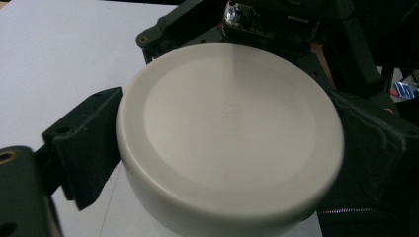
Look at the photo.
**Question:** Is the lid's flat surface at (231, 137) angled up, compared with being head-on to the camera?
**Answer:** yes

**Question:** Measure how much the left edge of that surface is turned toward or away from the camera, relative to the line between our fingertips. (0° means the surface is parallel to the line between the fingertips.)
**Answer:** 3° toward

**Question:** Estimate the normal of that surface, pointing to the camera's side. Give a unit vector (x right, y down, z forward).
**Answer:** [0.06, -0.56, -0.82]

